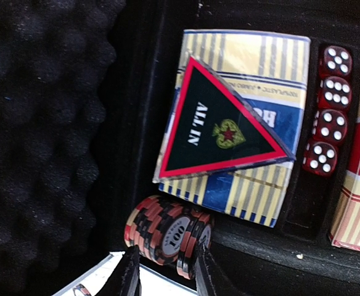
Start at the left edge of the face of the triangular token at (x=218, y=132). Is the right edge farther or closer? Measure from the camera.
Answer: closer
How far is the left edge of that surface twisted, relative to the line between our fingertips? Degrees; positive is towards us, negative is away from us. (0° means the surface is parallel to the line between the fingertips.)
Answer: -30
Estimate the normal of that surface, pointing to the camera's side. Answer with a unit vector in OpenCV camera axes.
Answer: x=-0.44, y=0.04, z=-0.90
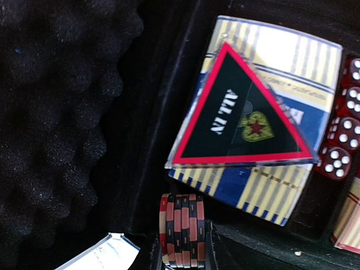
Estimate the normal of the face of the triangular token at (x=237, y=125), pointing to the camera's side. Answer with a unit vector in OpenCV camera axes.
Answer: x=-0.39, y=0.00, z=-0.92
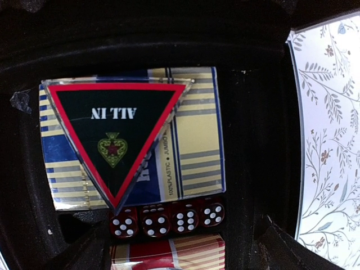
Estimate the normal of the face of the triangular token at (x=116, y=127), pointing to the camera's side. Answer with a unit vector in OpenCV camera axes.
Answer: x=0.19, y=0.03, z=-0.98
